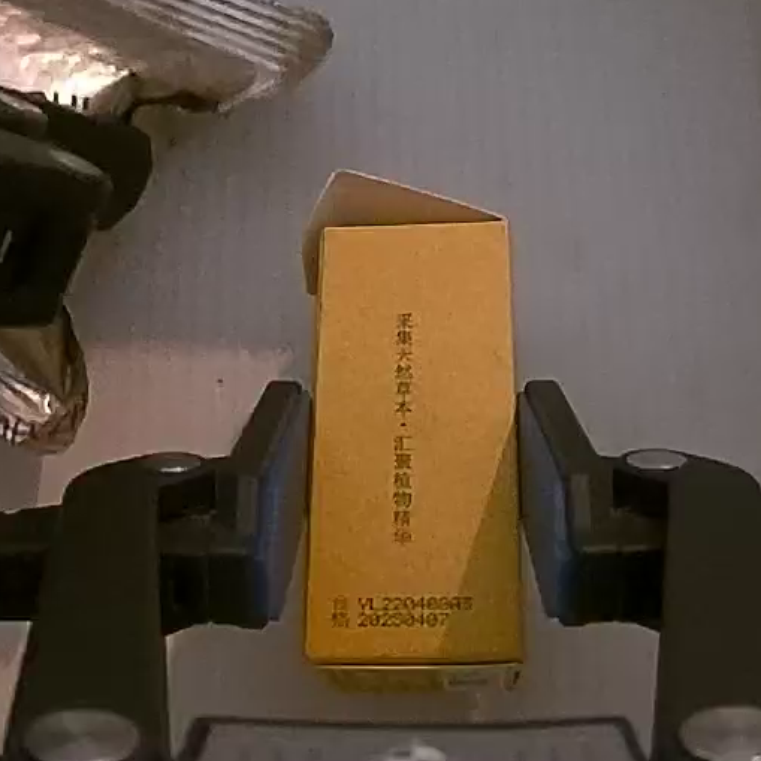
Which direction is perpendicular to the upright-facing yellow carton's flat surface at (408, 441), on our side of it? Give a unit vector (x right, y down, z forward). [-0.08, -0.37, -0.92]
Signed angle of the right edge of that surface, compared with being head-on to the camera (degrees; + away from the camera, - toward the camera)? -4
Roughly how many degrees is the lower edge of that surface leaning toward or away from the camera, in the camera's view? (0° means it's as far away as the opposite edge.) 19° toward
